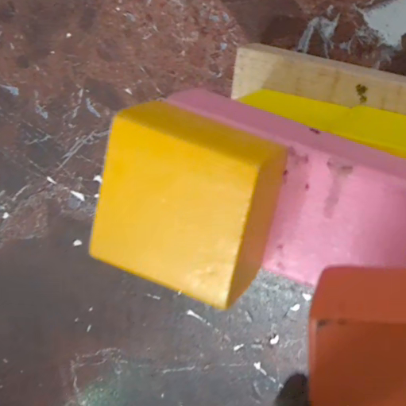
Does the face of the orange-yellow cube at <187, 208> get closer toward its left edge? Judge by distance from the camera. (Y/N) N
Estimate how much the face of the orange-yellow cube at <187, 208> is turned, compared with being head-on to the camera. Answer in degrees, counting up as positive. -21
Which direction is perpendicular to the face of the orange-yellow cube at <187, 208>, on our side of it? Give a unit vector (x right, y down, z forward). x=-0.49, y=0.30, z=-0.82
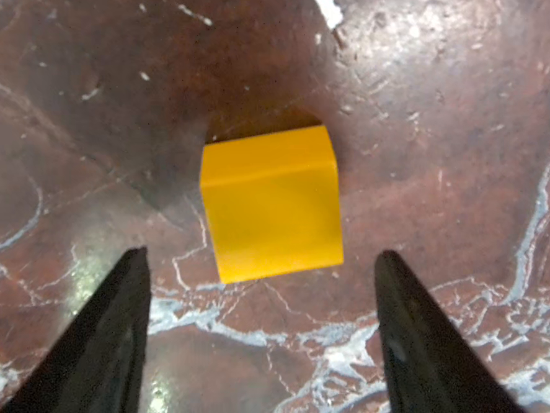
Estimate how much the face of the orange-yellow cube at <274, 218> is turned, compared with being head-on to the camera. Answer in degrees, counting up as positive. -42
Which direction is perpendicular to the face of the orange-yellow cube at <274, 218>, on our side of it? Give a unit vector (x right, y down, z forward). x=0.07, y=0.65, z=-0.75
